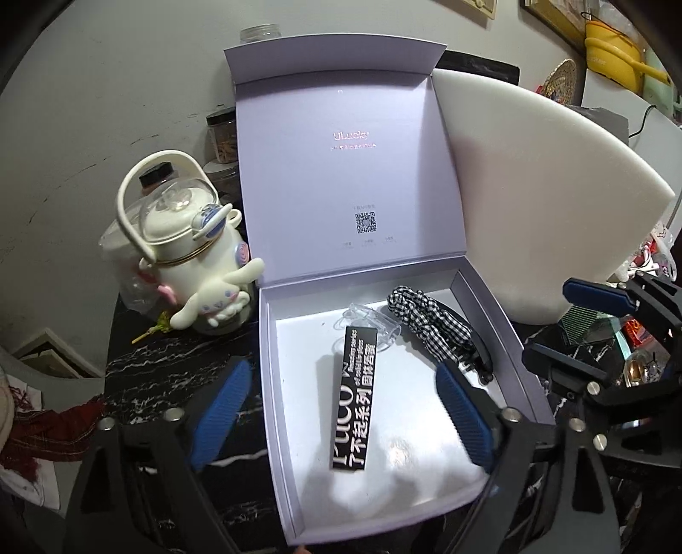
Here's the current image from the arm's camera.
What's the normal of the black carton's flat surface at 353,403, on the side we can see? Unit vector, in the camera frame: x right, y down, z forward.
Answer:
x=-0.05, y=-0.37, z=-0.93
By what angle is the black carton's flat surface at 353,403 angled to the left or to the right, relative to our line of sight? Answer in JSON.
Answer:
{"direction": "none", "degrees": 0}
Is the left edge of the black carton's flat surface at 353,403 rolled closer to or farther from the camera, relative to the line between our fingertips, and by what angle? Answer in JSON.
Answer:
{"direction": "farther", "degrees": 4}
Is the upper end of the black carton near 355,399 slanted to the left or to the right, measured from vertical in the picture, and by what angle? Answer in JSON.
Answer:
{"direction": "right", "degrees": 5}
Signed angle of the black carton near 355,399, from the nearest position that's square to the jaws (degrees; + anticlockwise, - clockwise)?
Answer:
-6
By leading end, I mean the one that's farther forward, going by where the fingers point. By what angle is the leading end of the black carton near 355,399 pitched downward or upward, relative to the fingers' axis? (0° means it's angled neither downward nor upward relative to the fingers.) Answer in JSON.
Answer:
{"direction": "up", "degrees": 56}
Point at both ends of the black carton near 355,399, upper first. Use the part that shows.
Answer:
361,326 and 347,471
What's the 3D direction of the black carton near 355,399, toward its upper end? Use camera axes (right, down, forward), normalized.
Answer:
x=0.09, y=-0.93, z=0.36
